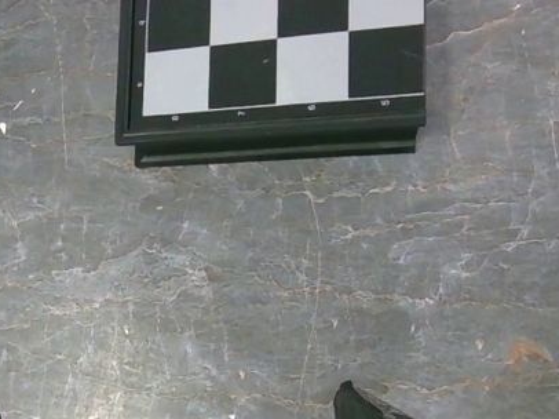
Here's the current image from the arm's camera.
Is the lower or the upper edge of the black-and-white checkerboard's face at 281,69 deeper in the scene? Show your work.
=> Normal (right, down, forward): x=-0.08, y=-0.28, z=-0.96
Result: The upper edge.
